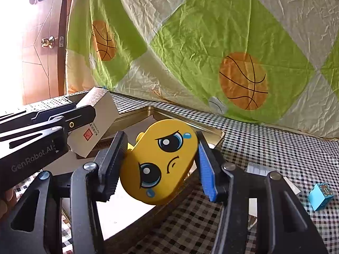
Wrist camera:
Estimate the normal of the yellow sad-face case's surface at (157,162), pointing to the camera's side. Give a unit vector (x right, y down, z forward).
[-0.01, -0.47, -0.88]
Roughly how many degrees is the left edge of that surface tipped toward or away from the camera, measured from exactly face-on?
Away by 4°
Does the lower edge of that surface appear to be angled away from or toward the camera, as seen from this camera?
Toward
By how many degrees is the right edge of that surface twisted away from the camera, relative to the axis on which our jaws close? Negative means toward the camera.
-4
